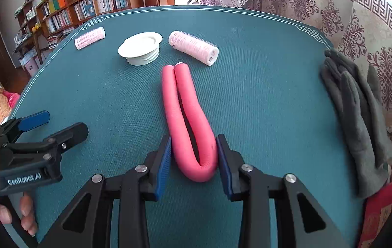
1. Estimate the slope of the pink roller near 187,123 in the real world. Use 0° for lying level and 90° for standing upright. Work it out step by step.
Ends: upper 172,64; lower 203,181
Axis, lower to upper (right, down, forward): x=-0.26, y=-0.86, z=0.43
Up: x=-0.02, y=-0.48, z=-0.88
Result: 2°
